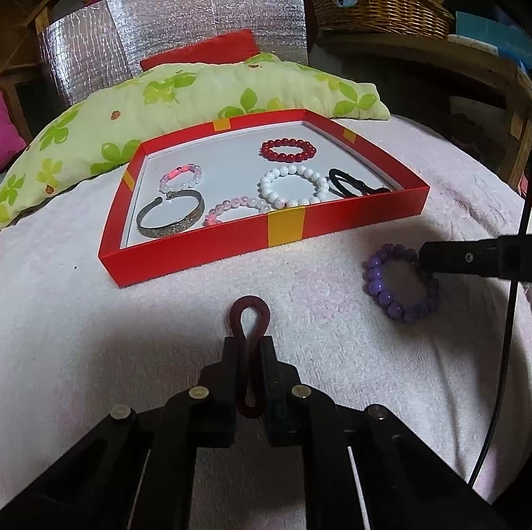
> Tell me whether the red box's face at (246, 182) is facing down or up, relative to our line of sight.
Up
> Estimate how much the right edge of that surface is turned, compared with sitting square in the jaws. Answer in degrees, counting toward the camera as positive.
8
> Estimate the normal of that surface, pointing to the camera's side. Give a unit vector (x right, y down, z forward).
x=-0.06, y=-0.68, z=-0.73
